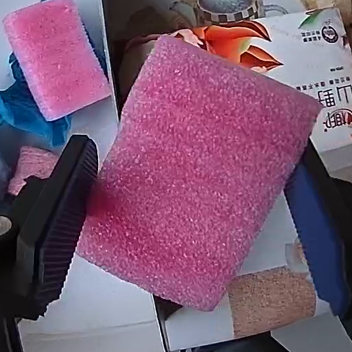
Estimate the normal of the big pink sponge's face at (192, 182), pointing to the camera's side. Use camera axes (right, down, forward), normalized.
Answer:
x=-0.09, y=0.24, z=-0.97
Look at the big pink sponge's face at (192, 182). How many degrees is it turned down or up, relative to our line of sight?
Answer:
Down by 15°
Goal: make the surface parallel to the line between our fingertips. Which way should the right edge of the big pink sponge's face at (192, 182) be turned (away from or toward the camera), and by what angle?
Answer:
Turn it away from the camera by 5°
